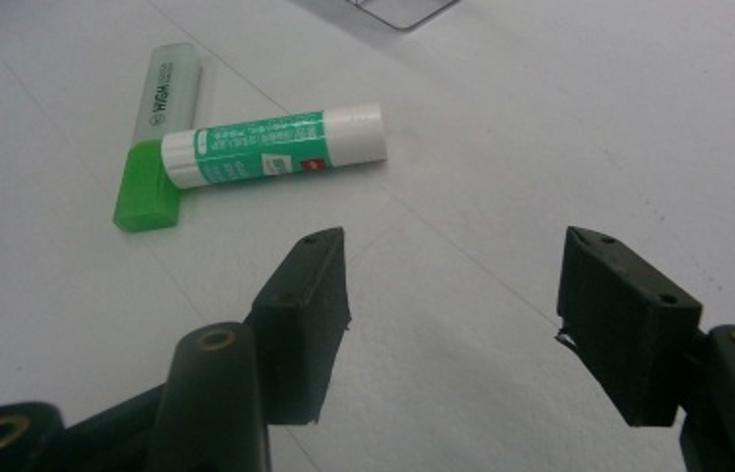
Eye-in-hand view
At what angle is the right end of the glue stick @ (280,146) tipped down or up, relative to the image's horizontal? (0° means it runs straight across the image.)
Up by 8°.
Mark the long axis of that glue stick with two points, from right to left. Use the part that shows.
(384,132) and (163,163)
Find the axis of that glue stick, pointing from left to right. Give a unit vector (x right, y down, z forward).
(0.99, -0.15, -0.06)
